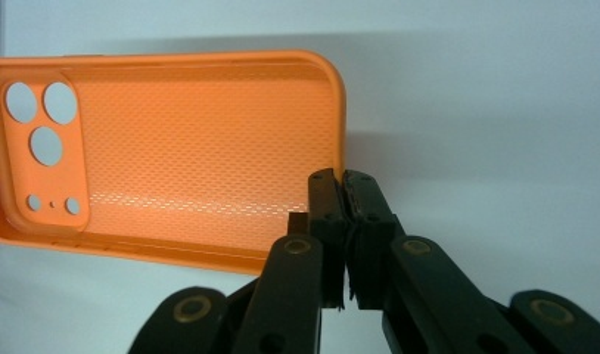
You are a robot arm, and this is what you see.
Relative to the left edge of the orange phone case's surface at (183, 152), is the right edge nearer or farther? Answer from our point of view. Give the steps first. Normal (right, down, forward): [-0.26, 0.15, -0.95]
Result: nearer
